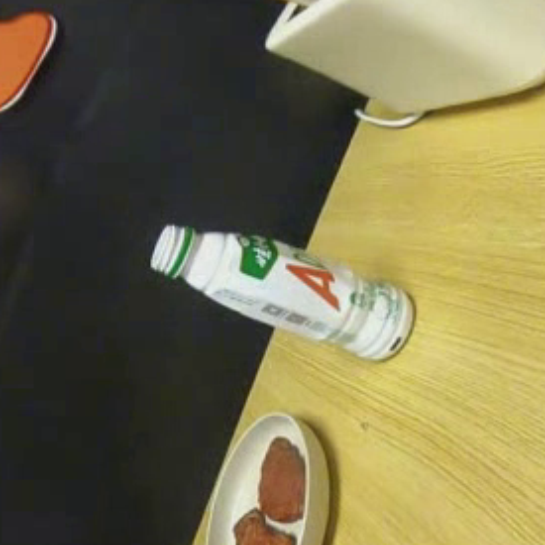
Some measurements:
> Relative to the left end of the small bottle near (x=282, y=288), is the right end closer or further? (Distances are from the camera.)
further
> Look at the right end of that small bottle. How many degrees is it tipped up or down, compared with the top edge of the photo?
down by 20°
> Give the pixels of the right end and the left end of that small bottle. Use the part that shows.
(x=406, y=338) and (x=154, y=245)
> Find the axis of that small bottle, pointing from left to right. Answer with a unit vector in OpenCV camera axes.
[0.90, 0.38, 0.20]
